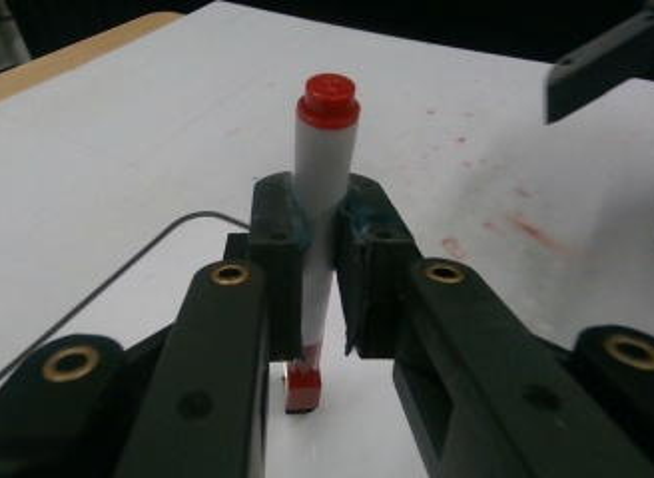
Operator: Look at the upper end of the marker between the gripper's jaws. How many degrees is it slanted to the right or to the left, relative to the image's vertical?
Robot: to the right by 4°
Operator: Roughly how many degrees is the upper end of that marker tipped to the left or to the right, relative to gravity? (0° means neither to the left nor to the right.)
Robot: to the right by 2°
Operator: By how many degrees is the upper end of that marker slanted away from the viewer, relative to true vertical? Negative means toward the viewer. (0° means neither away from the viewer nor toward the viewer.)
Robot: 13
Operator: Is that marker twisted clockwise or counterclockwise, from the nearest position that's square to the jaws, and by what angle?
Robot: clockwise by 2°
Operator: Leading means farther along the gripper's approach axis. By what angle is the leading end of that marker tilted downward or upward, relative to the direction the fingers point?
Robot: downward by 75°
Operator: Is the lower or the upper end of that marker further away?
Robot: the lower end
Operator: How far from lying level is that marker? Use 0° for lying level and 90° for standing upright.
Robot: 77°
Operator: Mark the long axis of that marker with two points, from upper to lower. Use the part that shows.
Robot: [330, 74] and [304, 413]
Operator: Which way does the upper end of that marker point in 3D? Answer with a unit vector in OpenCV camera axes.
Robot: x=0.07, y=-0.84, z=-0.53
